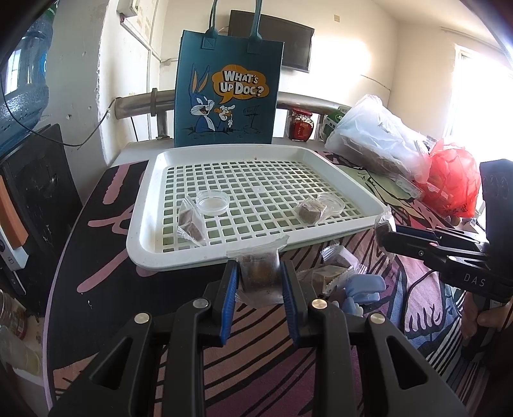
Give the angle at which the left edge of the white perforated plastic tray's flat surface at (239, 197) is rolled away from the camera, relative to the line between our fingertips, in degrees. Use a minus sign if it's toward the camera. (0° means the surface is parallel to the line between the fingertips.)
-6
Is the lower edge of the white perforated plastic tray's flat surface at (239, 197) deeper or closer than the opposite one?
closer
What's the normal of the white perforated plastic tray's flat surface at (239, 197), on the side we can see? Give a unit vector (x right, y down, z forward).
x=0.11, y=-0.81, z=-0.58
